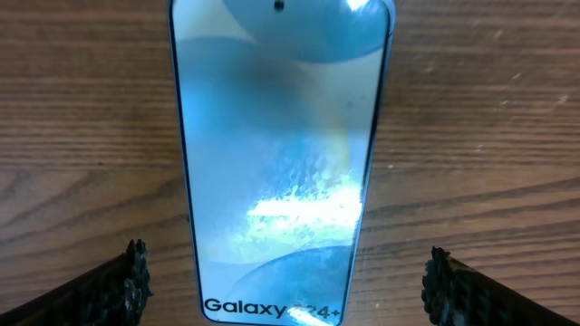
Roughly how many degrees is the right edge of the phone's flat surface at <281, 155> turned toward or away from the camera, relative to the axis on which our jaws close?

Toward the camera by 1 deg.

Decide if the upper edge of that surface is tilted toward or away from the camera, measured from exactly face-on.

Toward the camera.

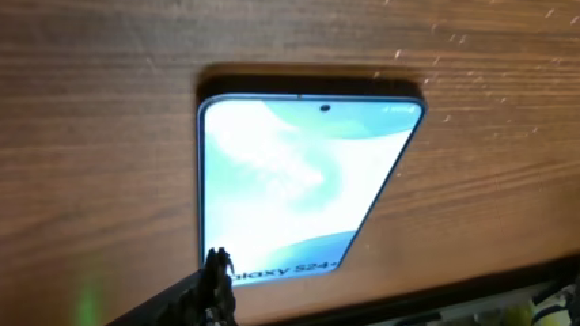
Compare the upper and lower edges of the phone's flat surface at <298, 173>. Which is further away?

The lower edge.

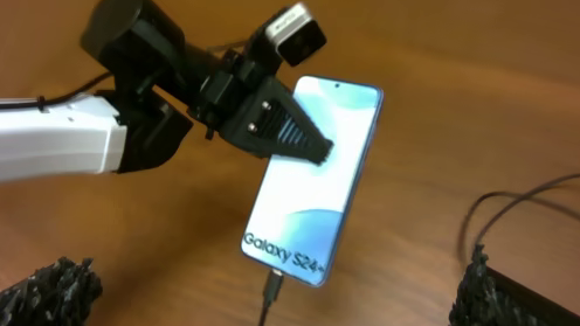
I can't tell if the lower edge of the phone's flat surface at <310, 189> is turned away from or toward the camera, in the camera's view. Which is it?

Toward the camera.

